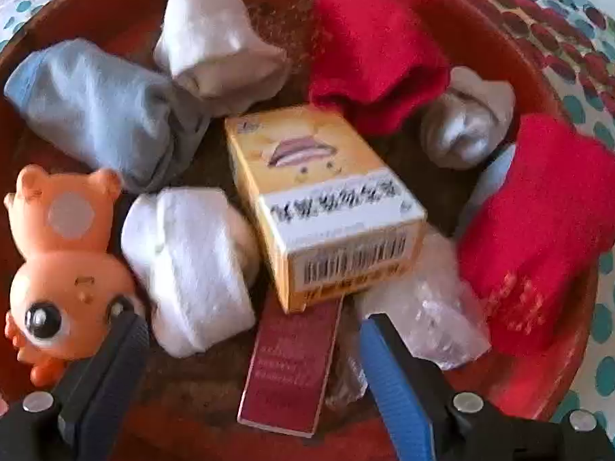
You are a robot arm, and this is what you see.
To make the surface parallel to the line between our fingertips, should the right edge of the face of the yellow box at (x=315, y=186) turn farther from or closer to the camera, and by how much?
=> Turn it 4° farther from the camera
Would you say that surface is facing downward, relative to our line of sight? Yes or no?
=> No
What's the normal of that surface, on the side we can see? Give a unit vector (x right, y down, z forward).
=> x=0.03, y=-0.70, z=-0.71
